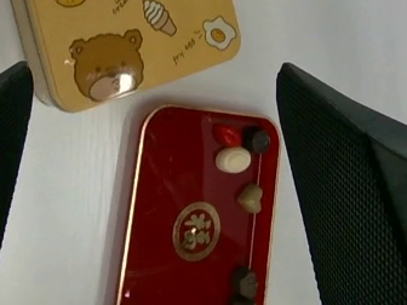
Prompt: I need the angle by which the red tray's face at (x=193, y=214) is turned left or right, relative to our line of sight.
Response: 33° right

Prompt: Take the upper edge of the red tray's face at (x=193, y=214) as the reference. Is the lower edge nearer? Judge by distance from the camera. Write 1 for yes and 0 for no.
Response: 0

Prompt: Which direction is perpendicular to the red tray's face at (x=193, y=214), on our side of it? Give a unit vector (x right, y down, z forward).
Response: x=0.55, y=0.15, z=-0.82

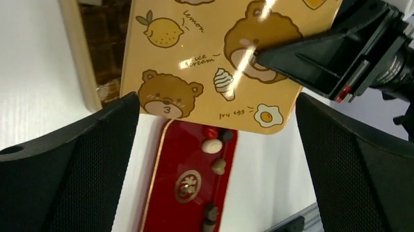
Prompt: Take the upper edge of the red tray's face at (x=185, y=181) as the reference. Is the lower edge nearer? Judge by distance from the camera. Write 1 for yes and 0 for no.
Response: 0

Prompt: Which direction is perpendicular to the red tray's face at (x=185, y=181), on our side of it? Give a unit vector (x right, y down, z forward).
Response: x=0.64, y=0.20, z=-0.75

